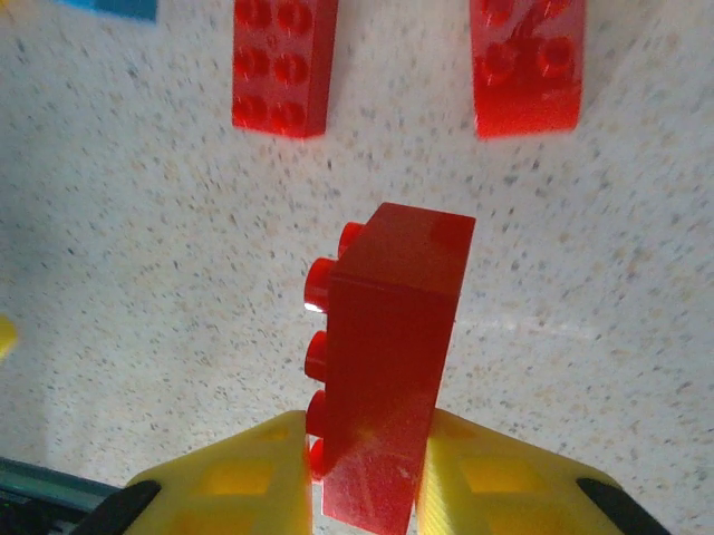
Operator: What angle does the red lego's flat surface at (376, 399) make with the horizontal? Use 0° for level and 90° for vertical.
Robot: 7°
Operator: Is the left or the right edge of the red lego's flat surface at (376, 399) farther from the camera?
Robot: the left edge
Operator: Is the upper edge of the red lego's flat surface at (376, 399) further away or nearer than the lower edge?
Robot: nearer
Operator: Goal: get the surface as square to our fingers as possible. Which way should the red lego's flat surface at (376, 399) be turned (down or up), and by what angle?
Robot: turn it up by 3°
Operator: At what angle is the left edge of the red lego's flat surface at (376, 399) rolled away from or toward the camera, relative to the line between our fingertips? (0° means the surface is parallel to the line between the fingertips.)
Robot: away from the camera by 15°
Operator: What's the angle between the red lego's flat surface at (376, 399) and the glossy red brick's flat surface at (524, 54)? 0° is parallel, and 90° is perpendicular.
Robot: 4°
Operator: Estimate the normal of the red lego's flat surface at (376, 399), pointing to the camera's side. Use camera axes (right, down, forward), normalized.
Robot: x=-0.27, y=0.47, z=-0.84
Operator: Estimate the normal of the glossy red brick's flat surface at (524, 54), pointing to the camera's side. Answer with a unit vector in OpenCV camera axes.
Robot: x=-0.33, y=0.43, z=-0.84
